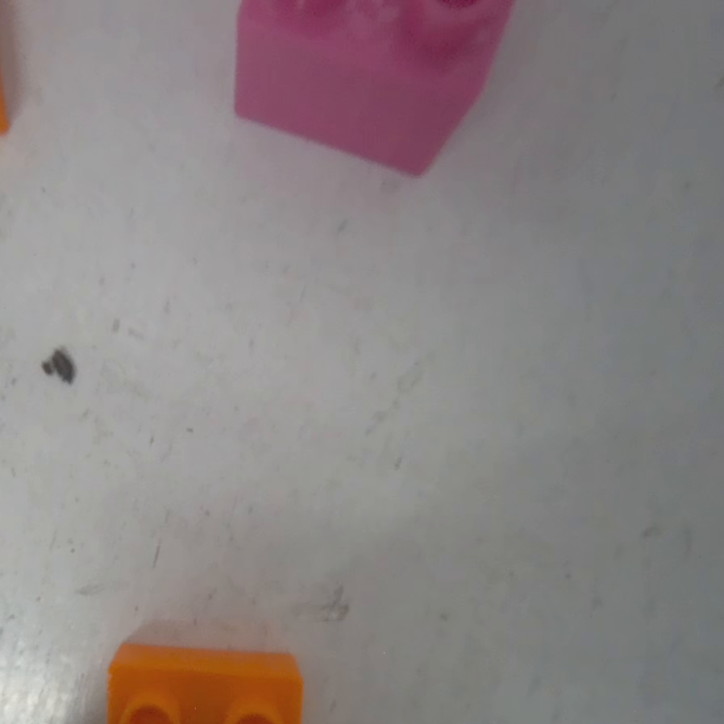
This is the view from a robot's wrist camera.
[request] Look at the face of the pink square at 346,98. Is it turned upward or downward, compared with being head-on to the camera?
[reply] down
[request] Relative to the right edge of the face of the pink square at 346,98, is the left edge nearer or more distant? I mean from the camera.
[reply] more distant
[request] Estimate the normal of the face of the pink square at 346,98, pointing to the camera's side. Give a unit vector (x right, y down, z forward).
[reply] (-0.28, 0.92, -0.27)
